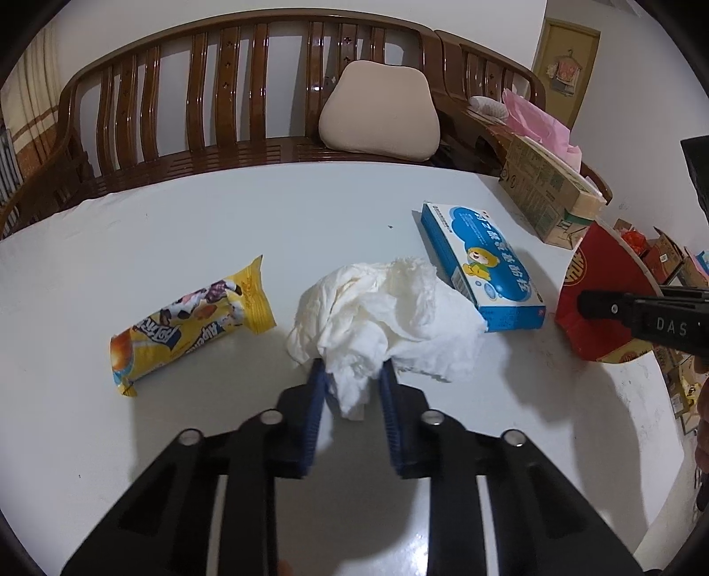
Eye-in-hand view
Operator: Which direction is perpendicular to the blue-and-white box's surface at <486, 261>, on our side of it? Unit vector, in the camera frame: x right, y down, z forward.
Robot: x=0.08, y=-0.67, z=-0.74
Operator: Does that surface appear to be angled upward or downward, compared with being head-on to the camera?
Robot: Up.
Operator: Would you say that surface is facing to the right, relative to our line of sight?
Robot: Yes.
